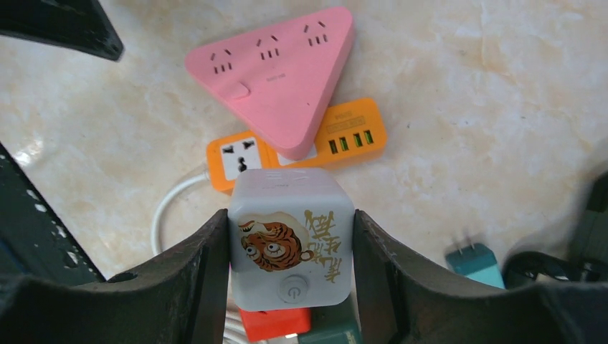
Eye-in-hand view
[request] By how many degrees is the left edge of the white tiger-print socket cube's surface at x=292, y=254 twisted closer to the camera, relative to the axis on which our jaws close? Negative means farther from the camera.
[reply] 7
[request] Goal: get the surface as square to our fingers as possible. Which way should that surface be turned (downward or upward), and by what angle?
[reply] turn it down by 34 deg
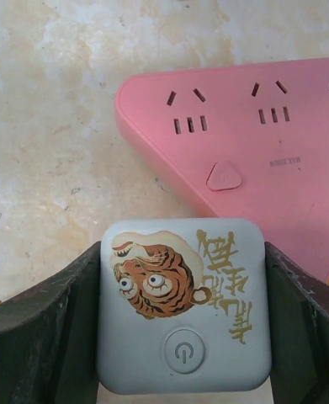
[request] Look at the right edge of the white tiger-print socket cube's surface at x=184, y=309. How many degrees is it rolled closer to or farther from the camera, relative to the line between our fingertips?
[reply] farther by 2 deg
